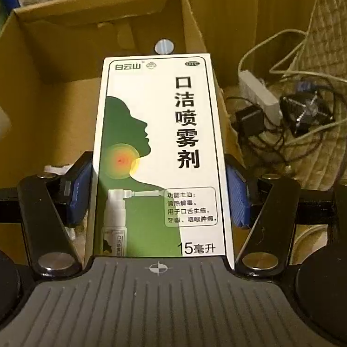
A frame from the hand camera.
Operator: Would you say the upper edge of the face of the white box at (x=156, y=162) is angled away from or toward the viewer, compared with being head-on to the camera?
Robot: away
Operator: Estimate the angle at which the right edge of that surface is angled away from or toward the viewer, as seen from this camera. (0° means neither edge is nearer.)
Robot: 4 degrees toward
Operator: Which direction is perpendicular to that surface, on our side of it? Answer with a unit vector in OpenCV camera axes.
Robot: x=-0.03, y=-0.41, z=-0.91
